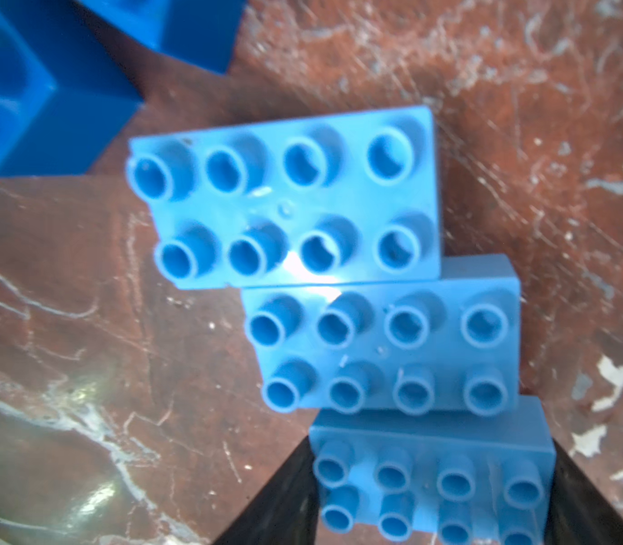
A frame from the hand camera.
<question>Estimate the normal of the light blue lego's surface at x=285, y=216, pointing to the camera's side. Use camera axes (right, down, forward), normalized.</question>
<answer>(-0.43, 0.30, -0.85)</answer>
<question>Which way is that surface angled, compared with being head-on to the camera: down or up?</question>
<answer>down</answer>
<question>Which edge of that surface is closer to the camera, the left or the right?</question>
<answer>the right edge</answer>
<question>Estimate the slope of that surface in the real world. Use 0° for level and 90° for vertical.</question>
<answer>0°</answer>
